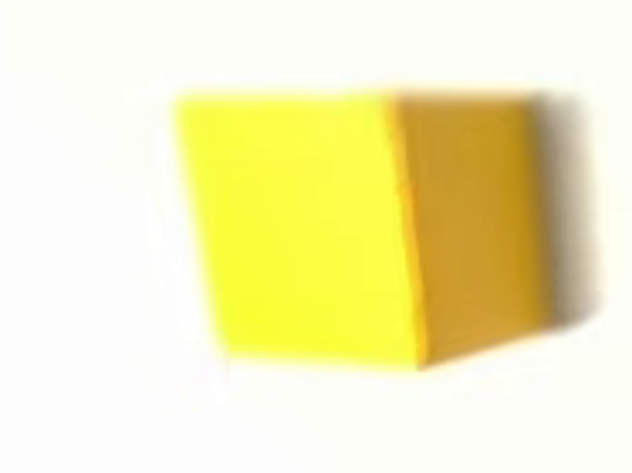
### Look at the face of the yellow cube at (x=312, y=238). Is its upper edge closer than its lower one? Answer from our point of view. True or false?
True.

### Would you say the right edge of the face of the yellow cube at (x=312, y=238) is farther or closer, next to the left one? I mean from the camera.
Closer.

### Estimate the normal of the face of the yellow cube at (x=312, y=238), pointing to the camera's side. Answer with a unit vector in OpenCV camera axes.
[-0.62, 0.12, -0.78]

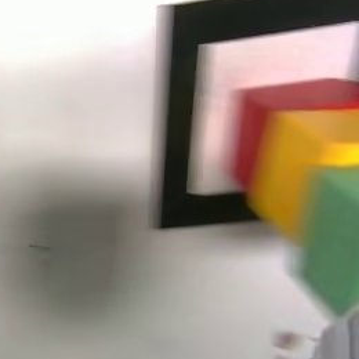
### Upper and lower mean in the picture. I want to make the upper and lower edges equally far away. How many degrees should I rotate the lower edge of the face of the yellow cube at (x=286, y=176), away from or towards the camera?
Turn it 5° towards the camera.

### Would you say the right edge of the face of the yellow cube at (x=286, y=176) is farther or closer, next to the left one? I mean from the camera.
Closer.

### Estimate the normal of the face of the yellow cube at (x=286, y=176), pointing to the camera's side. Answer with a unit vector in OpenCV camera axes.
[-0.96, 0.05, -0.28]

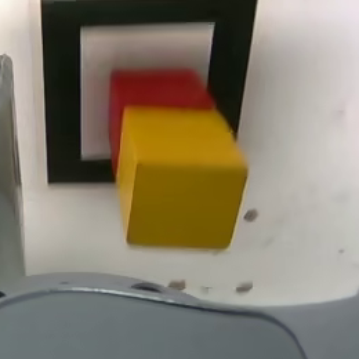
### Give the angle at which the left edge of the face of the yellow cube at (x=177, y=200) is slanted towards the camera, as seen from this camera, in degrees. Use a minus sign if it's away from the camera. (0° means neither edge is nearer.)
11

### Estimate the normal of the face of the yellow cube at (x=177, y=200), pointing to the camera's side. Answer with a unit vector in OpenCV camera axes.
[0.17, 0.55, -0.82]

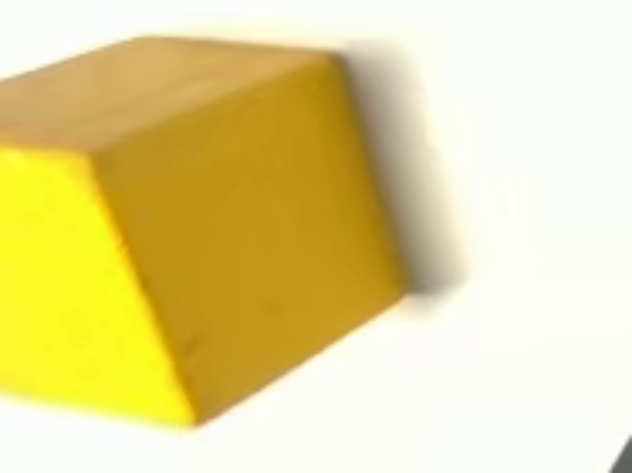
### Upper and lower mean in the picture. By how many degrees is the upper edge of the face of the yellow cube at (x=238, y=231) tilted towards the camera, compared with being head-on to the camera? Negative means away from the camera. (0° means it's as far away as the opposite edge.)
5

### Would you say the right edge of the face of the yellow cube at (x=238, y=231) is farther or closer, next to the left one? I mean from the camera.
Farther.

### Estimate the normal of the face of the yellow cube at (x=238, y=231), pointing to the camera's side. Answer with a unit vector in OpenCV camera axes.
[0.69, 0.06, -0.72]

